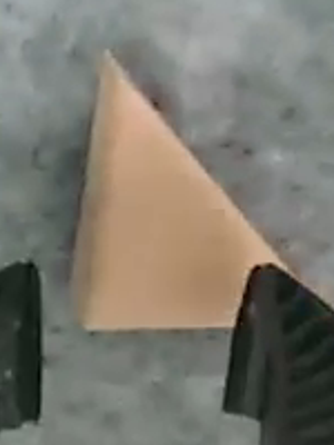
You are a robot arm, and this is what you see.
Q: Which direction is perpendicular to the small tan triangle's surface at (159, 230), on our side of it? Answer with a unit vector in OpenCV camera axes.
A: [0.30, 0.32, -0.90]
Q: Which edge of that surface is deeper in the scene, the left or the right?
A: the right edge
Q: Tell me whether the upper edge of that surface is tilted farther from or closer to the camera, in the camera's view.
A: closer to the camera
